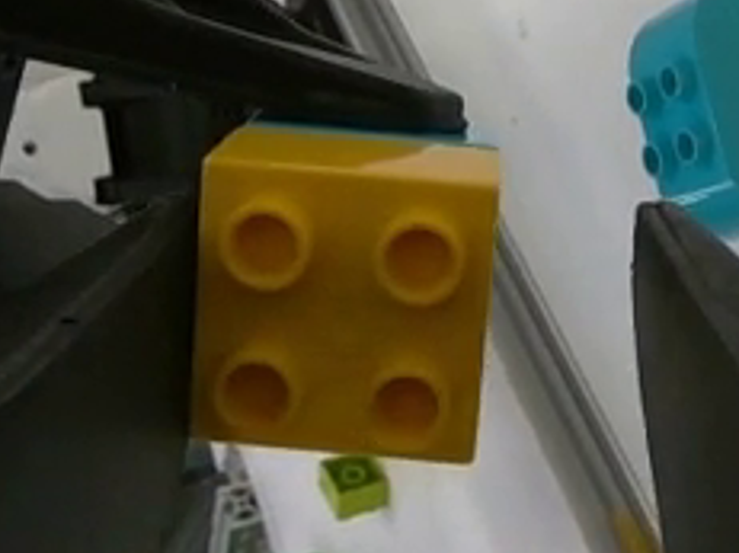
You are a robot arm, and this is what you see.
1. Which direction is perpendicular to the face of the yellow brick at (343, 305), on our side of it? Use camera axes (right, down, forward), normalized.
(-0.12, 0.27, -0.96)
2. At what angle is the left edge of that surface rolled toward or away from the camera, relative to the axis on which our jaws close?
2 degrees away
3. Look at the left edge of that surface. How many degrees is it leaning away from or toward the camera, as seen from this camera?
8 degrees away
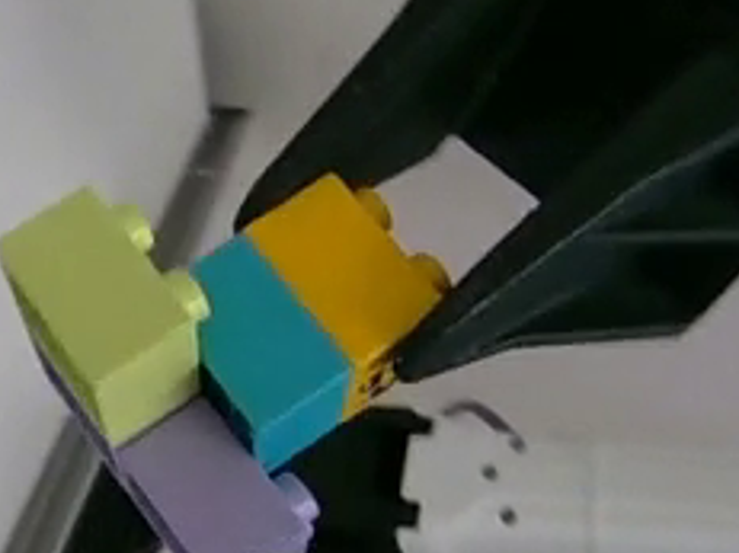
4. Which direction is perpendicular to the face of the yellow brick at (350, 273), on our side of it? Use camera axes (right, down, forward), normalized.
(0.11, -0.40, -0.91)
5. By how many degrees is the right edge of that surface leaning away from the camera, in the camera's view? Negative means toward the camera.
6
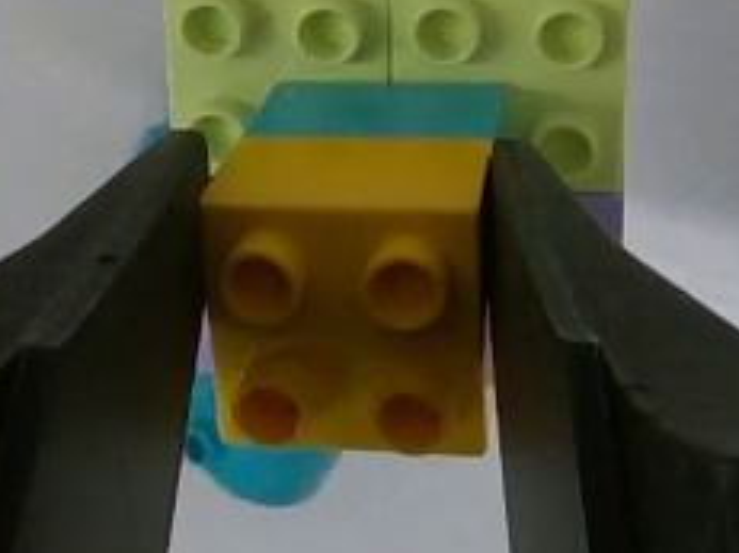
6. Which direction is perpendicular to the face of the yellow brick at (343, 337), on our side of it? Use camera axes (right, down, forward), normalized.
(-0.14, 0.48, -0.86)
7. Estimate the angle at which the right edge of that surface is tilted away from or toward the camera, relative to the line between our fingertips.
7 degrees toward
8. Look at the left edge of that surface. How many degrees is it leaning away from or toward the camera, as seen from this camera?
11 degrees away
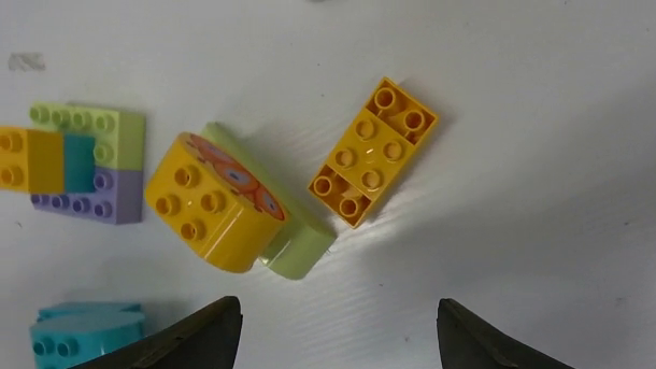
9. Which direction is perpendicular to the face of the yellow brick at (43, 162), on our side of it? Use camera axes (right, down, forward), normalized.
(0.92, 0.10, -0.37)
